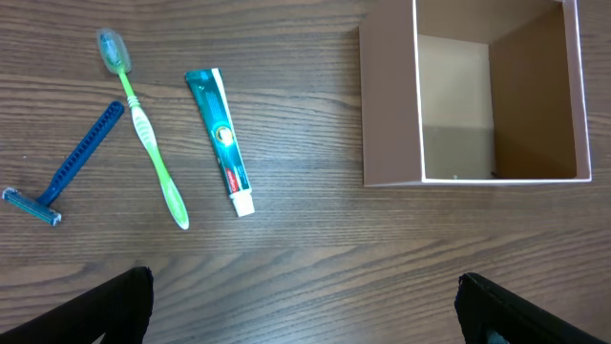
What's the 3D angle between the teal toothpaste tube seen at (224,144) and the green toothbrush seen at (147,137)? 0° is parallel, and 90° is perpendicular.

7°.

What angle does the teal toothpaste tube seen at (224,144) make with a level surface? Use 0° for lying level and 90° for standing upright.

4°.

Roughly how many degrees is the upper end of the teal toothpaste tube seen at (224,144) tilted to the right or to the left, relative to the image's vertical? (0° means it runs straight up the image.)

Left by 17°.

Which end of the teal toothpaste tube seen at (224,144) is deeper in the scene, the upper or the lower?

Upper.

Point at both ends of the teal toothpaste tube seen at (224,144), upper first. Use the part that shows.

(201,69) and (246,215)

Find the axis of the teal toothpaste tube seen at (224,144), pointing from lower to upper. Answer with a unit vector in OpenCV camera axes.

x=-0.31, y=-0.95, z=0.08

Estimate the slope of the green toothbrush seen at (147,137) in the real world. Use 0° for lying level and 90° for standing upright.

0°.

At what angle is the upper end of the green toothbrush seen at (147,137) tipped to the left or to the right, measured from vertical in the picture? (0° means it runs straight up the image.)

Left by 22°.

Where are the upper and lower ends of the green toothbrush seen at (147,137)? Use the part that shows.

(104,28) and (185,229)

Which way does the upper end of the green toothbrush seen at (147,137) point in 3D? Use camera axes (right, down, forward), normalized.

x=-0.37, y=-0.93, z=-0.02

